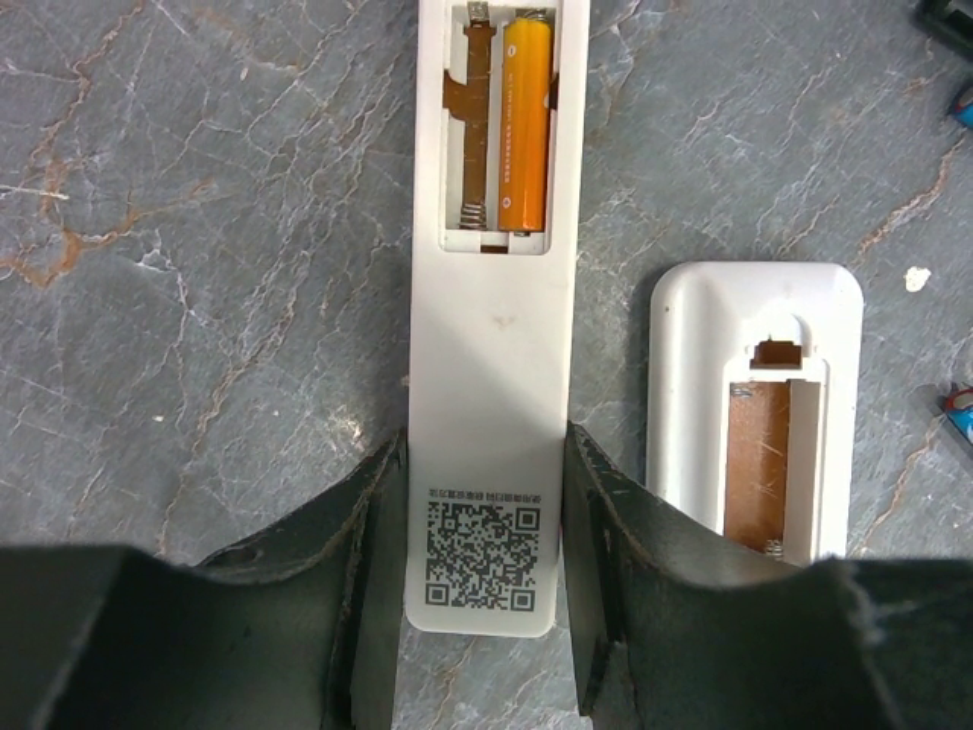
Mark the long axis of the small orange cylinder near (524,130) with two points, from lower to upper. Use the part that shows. (523,232) and (526,17)
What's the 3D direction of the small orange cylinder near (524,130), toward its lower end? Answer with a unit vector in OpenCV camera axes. (-0.01, 1.00, 0.09)
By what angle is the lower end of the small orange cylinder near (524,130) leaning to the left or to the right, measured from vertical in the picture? left by 1 degree
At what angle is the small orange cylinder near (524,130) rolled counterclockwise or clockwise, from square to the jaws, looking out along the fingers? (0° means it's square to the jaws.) CW by 1 degree
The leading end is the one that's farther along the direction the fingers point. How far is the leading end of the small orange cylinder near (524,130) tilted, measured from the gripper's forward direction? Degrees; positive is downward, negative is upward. -46
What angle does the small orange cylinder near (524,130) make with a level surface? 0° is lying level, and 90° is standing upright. 1 degree
